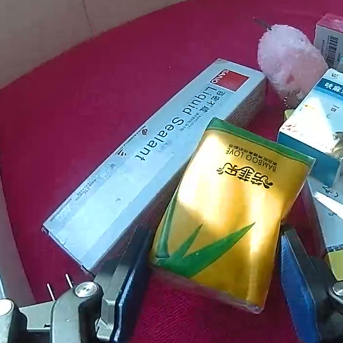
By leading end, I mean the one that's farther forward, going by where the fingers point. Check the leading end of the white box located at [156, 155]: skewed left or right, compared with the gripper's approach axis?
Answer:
Right.
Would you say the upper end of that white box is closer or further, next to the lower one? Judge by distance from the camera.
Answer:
Further.
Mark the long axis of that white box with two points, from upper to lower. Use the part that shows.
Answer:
[249, 59] and [68, 254]
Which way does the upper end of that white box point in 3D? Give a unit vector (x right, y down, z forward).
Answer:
x=0.60, y=-0.69, z=0.39
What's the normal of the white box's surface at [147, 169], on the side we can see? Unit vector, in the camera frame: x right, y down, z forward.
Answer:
x=-0.17, y=-0.59, z=-0.79
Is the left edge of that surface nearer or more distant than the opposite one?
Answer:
More distant.
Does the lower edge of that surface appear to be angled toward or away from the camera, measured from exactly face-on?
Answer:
Toward.
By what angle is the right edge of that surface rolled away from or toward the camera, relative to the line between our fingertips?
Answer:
4 degrees toward.
